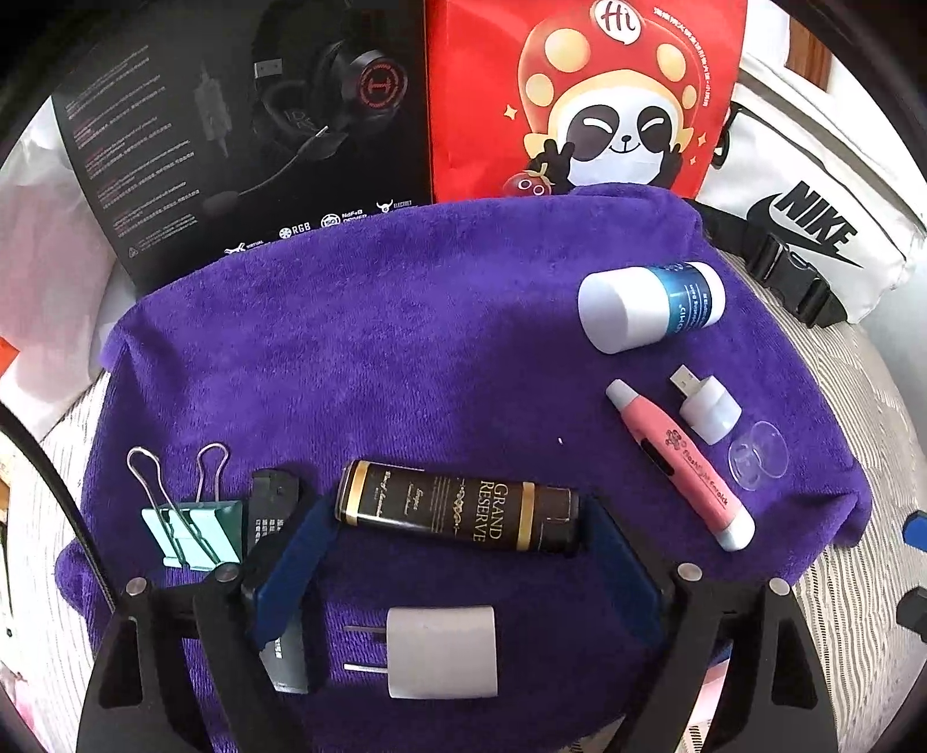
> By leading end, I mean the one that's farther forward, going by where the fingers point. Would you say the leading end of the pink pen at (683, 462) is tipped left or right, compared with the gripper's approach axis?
Left
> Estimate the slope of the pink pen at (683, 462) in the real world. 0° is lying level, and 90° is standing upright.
0°
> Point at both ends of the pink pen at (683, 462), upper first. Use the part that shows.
(611, 384) and (747, 545)
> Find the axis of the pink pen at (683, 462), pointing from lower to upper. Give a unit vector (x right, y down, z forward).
x=-0.59, y=-0.68, z=0.44
